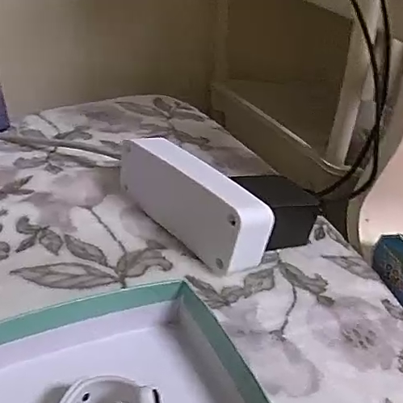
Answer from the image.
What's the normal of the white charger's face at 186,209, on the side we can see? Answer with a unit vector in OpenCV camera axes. x=-0.74, y=0.13, z=-0.66
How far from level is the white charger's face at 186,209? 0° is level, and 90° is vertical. 83 degrees.
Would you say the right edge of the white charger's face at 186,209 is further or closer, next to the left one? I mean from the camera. Closer.
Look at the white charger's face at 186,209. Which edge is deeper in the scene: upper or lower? Lower.
